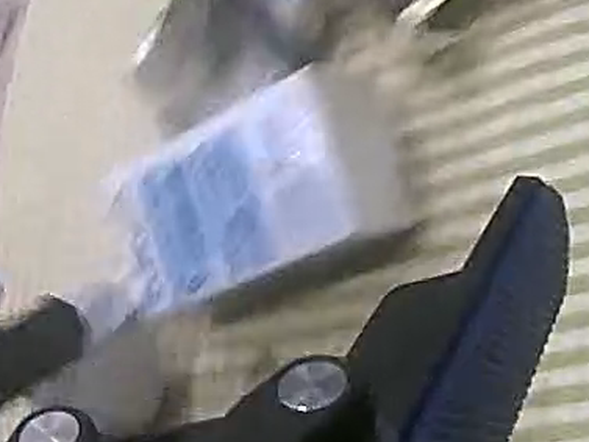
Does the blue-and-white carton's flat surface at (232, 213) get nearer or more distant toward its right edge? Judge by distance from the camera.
nearer
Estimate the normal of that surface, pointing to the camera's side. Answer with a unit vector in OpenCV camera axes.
[-0.59, 0.04, -0.81]
